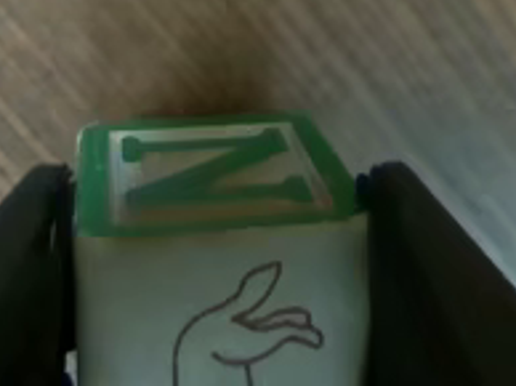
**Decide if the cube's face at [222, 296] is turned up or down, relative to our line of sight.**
Down.

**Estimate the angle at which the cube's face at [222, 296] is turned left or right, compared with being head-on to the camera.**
Right by 6 degrees.

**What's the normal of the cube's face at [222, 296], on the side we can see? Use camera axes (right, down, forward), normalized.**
[0.14, 0.38, -0.91]

